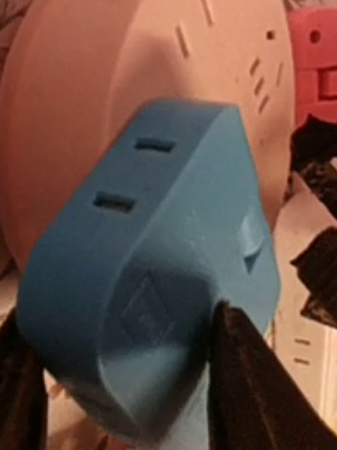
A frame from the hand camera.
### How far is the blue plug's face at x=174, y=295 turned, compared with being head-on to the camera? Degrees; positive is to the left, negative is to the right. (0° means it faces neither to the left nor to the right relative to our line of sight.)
-61

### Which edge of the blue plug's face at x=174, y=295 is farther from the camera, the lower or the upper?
Lower

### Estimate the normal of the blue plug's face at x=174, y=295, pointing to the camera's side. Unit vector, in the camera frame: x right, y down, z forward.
[0.85, 0.17, -0.51]

